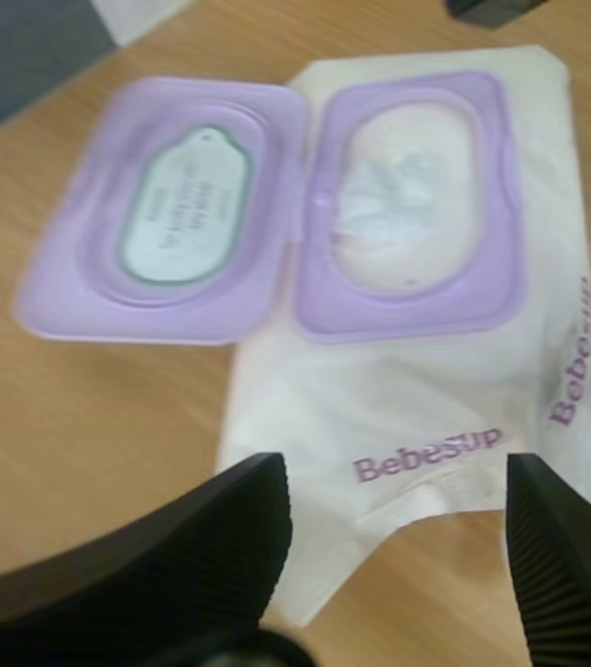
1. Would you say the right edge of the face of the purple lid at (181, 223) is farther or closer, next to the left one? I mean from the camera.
closer
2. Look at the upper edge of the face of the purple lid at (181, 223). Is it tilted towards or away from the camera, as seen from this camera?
away
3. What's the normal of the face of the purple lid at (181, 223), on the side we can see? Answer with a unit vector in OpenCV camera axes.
[-0.16, -0.48, -0.86]
